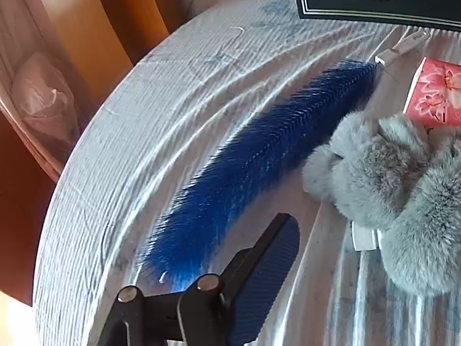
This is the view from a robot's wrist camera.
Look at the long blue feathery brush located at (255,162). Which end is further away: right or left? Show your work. Ends: right (370,59); left (152,273)
Axis, left to right (right, down, forward): x=0.73, y=-0.68, z=0.11
Result: the right end
